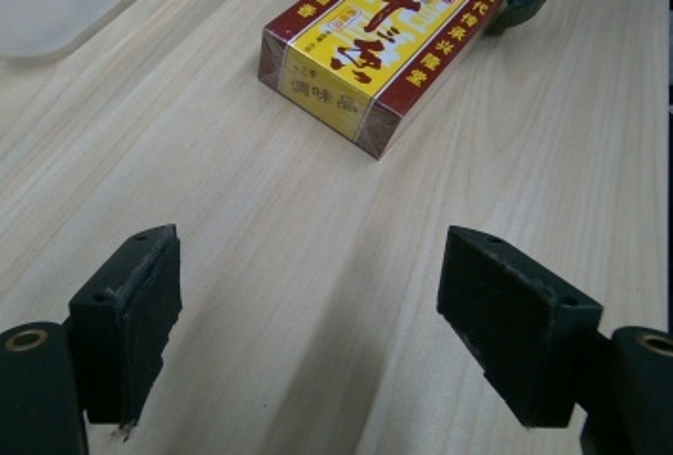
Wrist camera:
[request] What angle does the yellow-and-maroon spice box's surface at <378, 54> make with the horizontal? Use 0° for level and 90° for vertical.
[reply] 2 degrees.
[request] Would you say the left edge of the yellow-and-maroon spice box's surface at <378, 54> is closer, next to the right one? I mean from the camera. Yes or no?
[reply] Yes.
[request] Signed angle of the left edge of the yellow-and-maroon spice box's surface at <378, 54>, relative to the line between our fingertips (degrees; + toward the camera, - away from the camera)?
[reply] 6
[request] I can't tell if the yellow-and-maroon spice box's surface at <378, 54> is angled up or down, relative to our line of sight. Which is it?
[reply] Up.
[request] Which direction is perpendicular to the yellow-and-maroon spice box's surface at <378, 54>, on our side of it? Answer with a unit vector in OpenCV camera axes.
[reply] (0.23, -0.42, -0.88)
